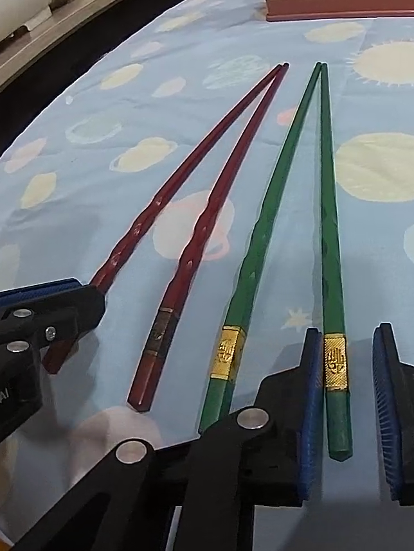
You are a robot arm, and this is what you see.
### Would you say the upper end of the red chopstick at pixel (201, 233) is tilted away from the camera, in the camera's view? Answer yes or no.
yes

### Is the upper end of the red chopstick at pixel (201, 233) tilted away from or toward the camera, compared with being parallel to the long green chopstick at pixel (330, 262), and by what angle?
6 deg toward

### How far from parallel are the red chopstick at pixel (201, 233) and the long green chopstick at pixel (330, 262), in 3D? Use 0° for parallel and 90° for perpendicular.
10 deg

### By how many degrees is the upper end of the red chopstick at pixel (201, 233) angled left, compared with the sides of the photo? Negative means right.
-23

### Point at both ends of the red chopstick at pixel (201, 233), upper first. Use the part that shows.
(287, 63) and (136, 410)

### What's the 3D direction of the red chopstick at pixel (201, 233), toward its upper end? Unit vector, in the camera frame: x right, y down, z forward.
[0.32, -0.82, 0.48]

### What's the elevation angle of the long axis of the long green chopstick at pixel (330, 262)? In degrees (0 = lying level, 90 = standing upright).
1 deg

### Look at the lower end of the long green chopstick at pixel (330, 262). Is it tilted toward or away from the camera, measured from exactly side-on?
toward

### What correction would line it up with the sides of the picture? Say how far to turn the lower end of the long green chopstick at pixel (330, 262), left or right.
turn it 2 deg left

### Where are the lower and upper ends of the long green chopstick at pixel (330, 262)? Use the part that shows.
(341, 460) and (323, 63)

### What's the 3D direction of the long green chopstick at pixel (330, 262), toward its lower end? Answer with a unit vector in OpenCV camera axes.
[-0.15, 0.81, -0.56]

